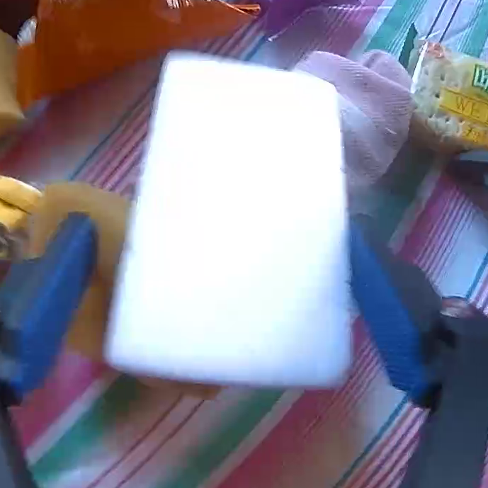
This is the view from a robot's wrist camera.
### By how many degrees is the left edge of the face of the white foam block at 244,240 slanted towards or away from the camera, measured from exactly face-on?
towards the camera by 8°

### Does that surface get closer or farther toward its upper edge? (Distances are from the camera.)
farther

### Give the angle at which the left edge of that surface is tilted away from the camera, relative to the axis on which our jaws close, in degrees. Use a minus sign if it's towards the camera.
-4

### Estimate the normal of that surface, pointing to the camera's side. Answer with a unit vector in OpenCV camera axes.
(0.13, -0.30, -0.95)

